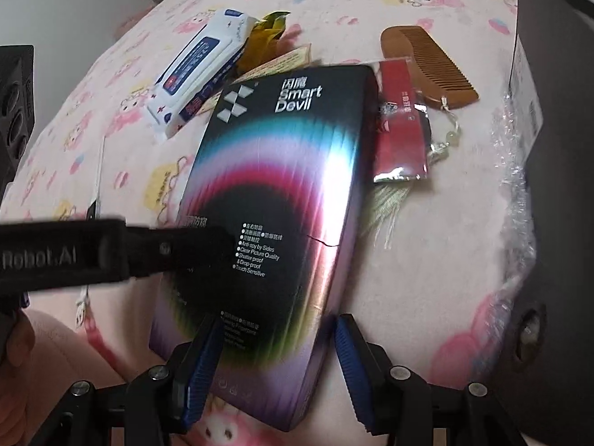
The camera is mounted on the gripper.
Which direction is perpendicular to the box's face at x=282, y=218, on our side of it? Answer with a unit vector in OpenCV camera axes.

x=-0.39, y=-0.27, z=-0.88

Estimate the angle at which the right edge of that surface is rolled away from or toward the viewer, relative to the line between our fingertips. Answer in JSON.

{"direction": "toward", "degrees": 27}

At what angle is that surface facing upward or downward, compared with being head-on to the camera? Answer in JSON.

{"direction": "up", "degrees": 18}

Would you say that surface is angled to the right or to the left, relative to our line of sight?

left

